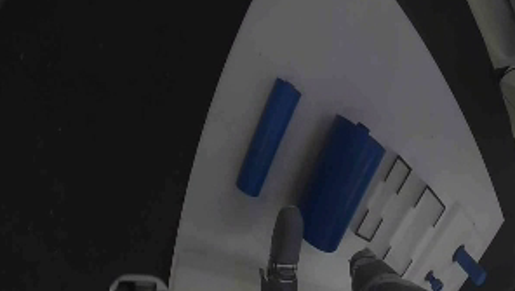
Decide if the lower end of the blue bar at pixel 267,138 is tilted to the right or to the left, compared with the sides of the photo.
to the left

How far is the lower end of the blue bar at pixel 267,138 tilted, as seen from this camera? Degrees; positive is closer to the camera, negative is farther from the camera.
-6

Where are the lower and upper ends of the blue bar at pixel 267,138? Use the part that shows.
245,193 and 291,84

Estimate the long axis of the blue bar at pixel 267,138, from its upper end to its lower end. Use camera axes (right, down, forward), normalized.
x=-0.43, y=0.89, z=0.14

